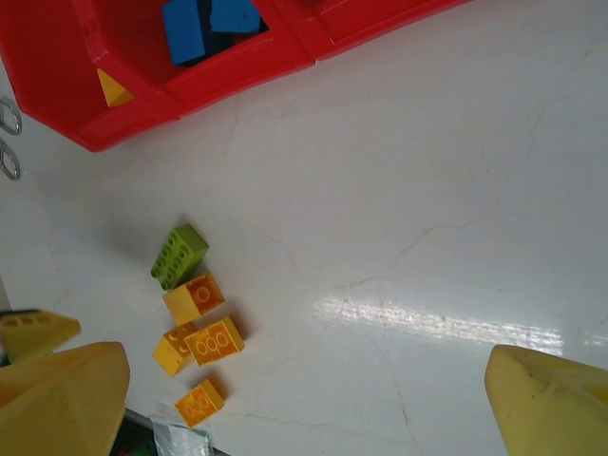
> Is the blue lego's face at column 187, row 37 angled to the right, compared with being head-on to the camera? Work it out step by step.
Normal (right, down, forward): (-0.46, 0.25, -0.85)
Result: no
